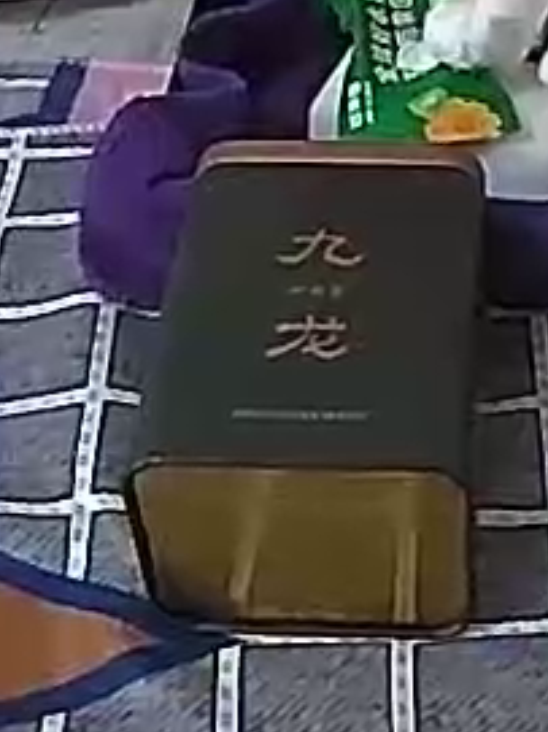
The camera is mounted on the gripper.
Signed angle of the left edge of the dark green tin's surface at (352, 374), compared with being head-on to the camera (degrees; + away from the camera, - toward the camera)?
4
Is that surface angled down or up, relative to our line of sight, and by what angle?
45° up
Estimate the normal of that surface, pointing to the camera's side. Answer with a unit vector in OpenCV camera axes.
x=-0.09, y=-0.71, z=-0.70
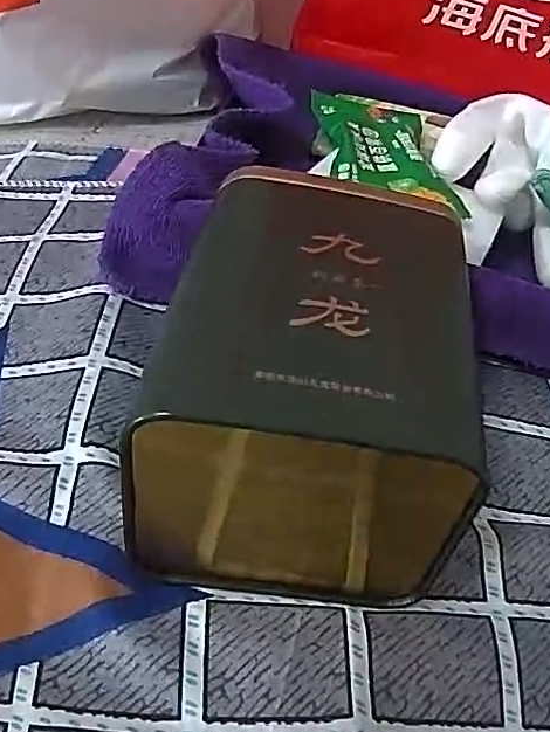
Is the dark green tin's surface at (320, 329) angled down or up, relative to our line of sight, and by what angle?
51° up
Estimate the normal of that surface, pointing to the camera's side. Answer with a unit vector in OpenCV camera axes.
x=0.14, y=-0.74, z=-0.66
